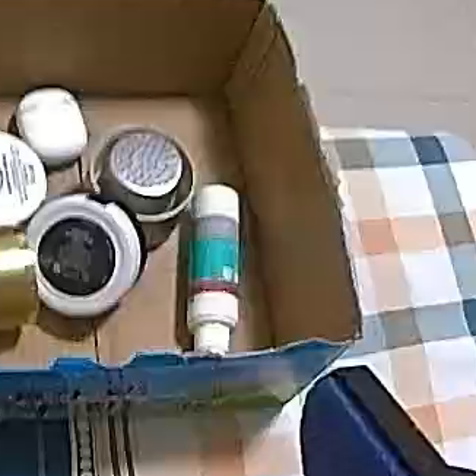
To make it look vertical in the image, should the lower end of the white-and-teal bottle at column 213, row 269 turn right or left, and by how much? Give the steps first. Ends: lower column 210, row 354; upper column 215, row 184
Result: Turn it 1 degree right.
